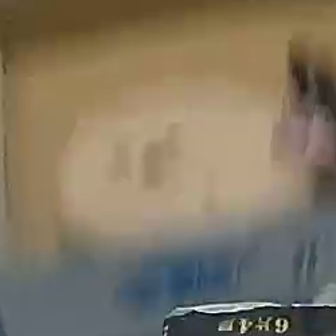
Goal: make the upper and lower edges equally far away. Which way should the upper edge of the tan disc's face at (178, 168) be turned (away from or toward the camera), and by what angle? Turn it toward the camera by 53 deg
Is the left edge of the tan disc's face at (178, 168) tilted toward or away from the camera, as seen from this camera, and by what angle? Away by 9 deg
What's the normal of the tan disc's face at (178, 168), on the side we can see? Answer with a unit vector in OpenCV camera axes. x=-0.11, y=-0.80, z=-0.60
